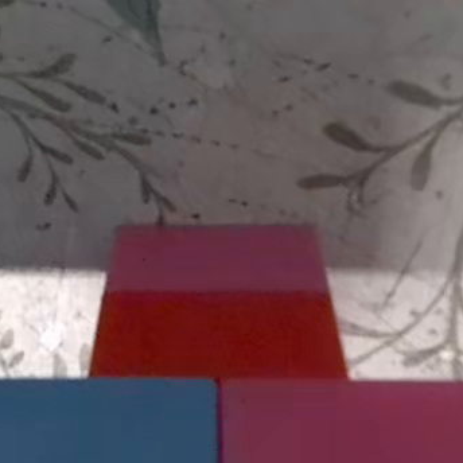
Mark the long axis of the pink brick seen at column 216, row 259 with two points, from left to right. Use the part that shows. column 106, row 261 and column 327, row 257
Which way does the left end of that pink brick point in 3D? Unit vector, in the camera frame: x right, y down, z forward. (-1.00, 0.02, -0.08)
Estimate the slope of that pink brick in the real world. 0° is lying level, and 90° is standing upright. 4°
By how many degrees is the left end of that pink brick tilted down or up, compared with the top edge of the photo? Down by 1°
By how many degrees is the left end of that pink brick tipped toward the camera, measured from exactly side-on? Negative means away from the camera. 4
